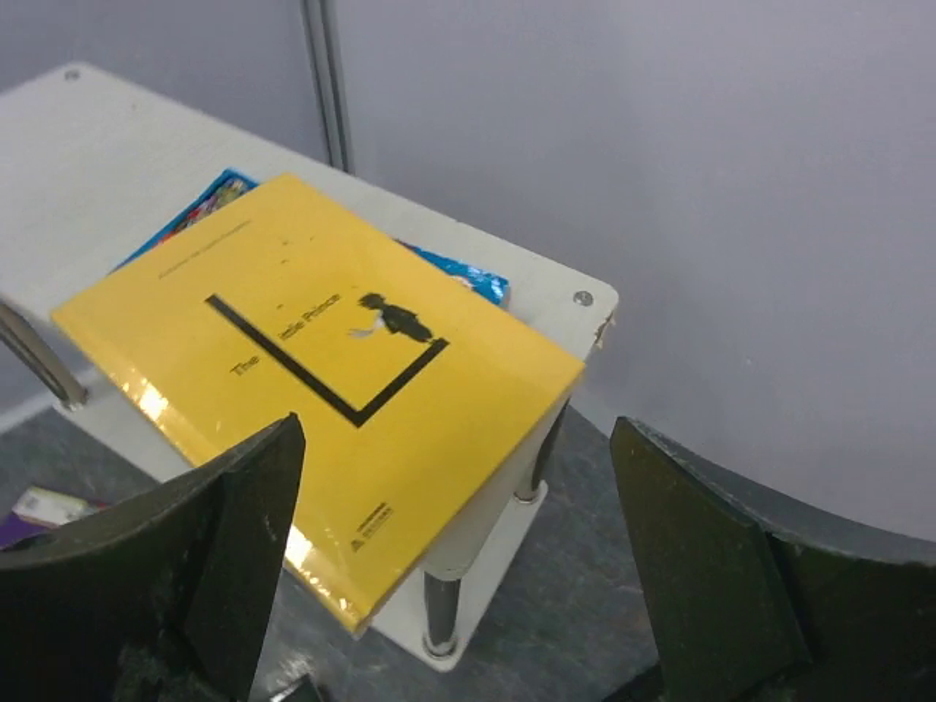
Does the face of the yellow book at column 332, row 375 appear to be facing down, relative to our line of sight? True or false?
false
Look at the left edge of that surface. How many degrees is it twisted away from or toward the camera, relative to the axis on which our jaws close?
toward the camera by 2 degrees
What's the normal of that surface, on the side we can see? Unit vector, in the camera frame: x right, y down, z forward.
x=0.04, y=-0.59, z=-0.81
